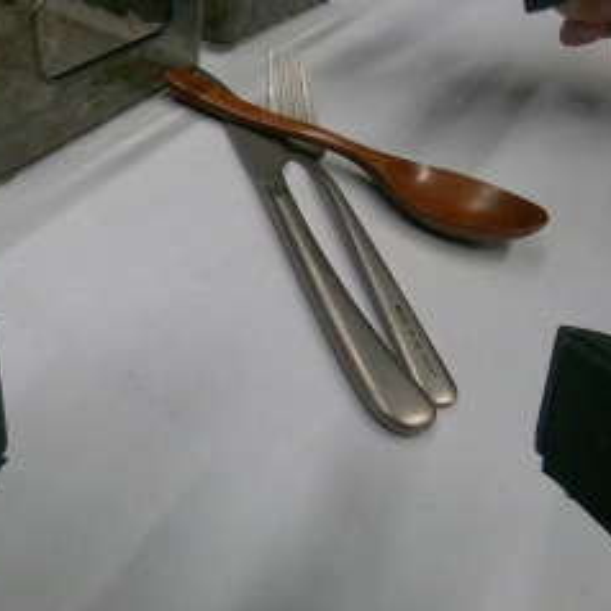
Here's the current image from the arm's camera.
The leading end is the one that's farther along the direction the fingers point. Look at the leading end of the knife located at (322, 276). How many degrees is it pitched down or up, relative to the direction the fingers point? up by 32°
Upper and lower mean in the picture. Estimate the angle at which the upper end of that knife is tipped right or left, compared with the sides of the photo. left by 27°
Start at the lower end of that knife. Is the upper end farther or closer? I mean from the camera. farther
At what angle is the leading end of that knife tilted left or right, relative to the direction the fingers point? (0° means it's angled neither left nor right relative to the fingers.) left by 16°
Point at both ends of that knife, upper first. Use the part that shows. (241, 115) and (403, 440)
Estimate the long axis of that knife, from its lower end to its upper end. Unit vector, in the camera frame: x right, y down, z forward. (-0.33, -0.73, 0.60)
